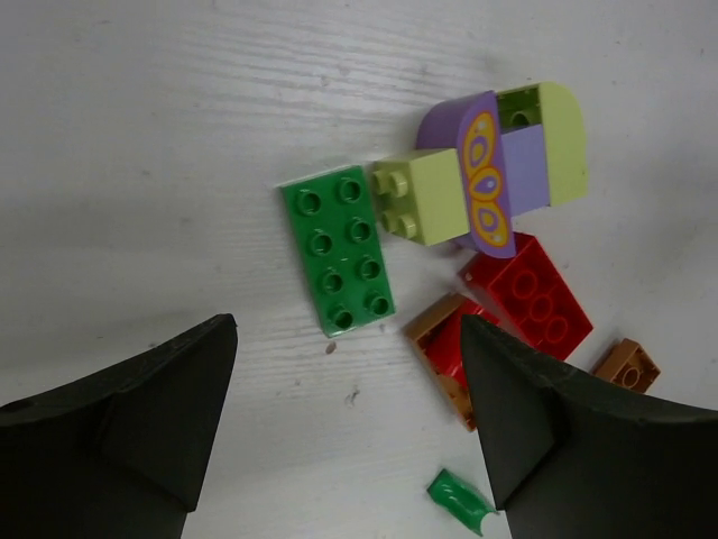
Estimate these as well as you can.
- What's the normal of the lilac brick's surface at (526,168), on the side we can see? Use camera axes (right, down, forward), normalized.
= (0.34, 0.23, -0.91)
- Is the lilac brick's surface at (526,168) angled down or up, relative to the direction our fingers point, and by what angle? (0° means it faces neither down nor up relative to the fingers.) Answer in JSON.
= {"direction": "up", "degrees": 36}
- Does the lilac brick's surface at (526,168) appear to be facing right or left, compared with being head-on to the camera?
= Right.
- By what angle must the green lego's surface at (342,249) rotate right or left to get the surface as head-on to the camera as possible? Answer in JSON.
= {"turn": "left", "degrees": 17}
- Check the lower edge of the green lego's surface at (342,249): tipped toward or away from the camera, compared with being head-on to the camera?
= Away.
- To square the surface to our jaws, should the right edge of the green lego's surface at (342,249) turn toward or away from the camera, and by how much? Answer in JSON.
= {"turn": "toward", "degrees": 19}
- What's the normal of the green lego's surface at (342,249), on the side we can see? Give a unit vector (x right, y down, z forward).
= (0.32, 0.23, -0.92)
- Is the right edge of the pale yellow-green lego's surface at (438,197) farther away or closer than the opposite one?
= Farther away.
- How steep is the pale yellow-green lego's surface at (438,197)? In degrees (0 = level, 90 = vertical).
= 3 deg.
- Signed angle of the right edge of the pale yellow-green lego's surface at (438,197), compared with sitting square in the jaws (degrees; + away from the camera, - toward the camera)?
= 18
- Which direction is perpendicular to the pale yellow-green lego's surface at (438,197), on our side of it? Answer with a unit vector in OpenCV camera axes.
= (0.30, 0.24, -0.92)
